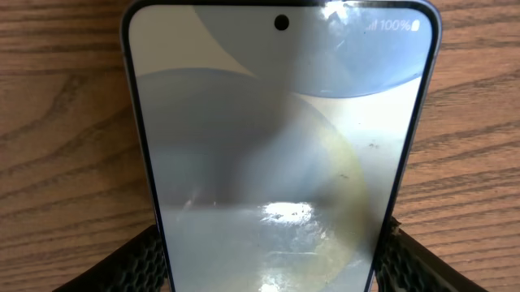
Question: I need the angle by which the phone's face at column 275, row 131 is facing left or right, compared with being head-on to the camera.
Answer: 4° right.

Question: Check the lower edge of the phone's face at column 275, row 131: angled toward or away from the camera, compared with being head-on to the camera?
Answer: Away from the camera.

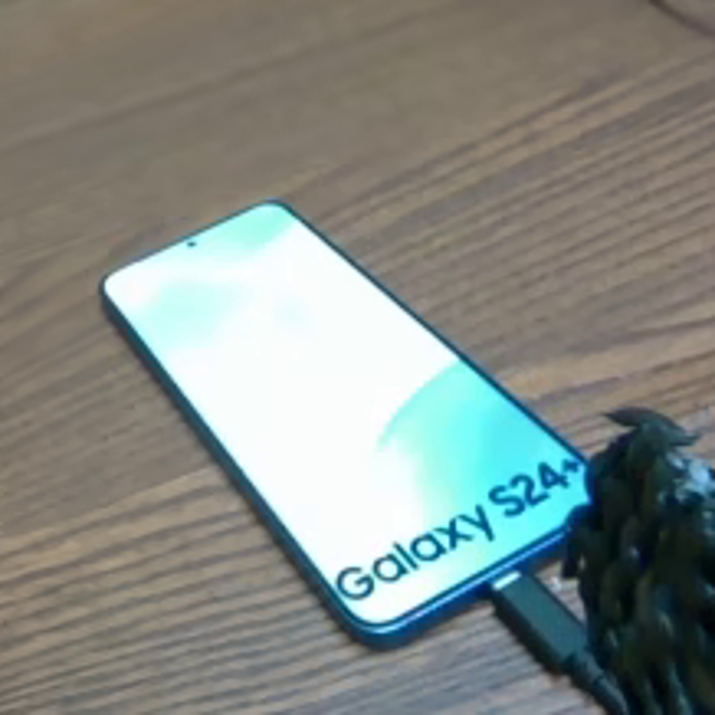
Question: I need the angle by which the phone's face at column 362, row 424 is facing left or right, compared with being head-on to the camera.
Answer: 6° left.

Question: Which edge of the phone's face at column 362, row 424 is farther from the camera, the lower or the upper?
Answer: The upper edge.

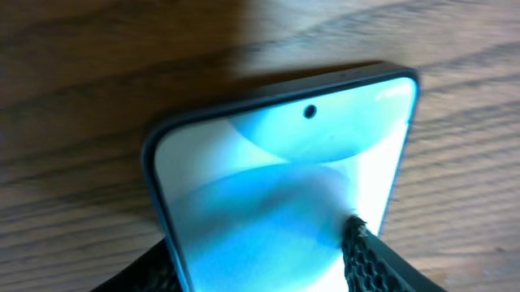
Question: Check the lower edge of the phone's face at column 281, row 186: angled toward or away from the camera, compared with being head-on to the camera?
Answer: Away from the camera.

